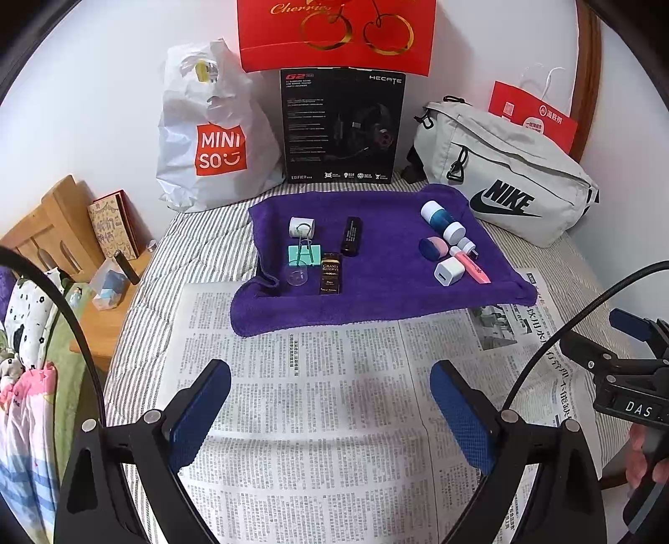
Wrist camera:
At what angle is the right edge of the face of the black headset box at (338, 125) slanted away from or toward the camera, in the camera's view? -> 5 degrees away
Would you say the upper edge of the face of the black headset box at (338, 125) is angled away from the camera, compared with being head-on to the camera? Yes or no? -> no
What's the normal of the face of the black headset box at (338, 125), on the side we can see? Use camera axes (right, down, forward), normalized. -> [0.06, 0.74, -0.66]
